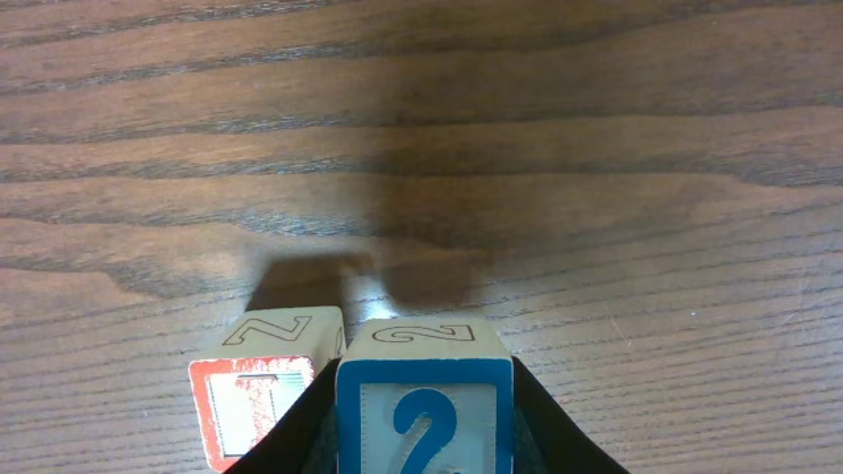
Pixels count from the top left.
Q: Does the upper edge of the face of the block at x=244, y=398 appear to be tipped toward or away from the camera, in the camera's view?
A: Toward
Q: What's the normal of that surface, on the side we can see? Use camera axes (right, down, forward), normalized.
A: [-0.01, 0.20, -0.98]
